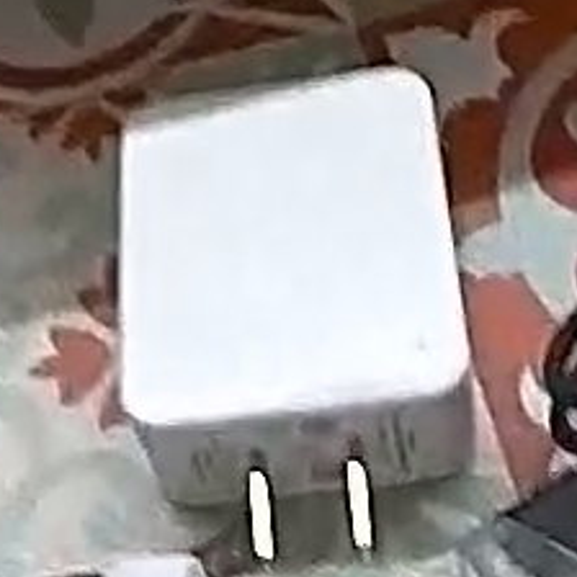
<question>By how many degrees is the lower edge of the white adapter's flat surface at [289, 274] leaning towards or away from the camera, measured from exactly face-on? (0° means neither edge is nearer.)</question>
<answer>34 deg towards the camera</answer>
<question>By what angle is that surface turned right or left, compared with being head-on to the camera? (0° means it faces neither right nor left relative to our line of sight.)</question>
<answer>9 deg left</answer>
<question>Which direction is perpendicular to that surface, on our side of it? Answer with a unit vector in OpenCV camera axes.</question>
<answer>[-0.14, -0.54, -0.83]</answer>
